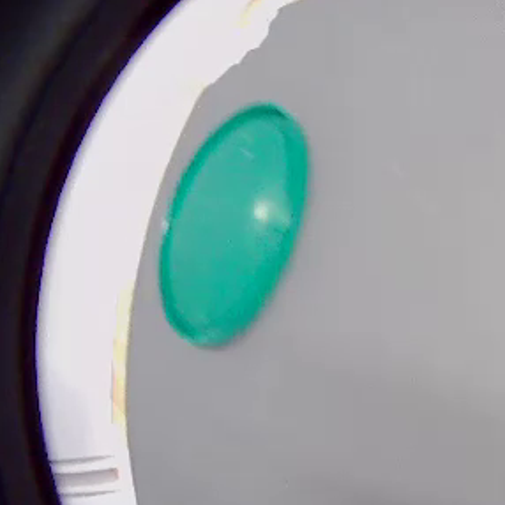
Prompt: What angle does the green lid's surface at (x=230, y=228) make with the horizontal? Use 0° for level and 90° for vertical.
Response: 1°.

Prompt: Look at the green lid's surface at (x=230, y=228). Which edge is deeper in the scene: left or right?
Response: Left.

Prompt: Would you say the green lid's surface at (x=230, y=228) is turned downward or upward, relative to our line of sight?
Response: Up.

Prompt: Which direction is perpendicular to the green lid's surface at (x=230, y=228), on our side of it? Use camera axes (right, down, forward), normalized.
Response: x=-0.69, y=-0.19, z=-0.70

